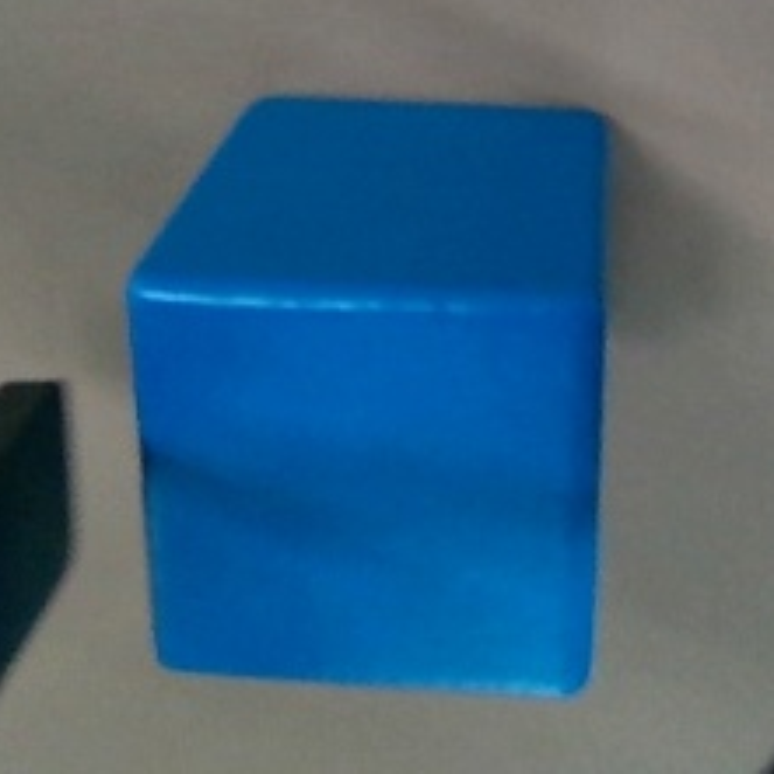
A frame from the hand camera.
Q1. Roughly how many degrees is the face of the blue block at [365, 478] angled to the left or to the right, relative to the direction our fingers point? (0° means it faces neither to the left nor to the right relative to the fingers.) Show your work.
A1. Normal (right, down, forward): x=-0.12, y=0.52, z=-0.85
Fingers: x=0.10, y=-0.42, z=0.90
Result: to the left by 2°

